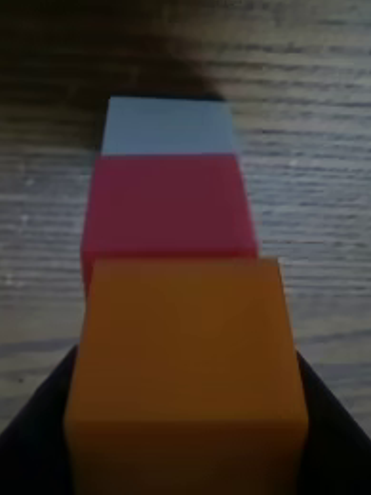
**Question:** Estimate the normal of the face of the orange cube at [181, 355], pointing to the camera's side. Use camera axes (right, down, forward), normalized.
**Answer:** [0.02, -0.62, -0.78]

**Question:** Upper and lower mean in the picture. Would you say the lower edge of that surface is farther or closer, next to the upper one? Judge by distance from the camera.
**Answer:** Closer

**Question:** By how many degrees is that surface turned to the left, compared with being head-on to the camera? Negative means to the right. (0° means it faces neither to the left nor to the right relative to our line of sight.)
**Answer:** -1

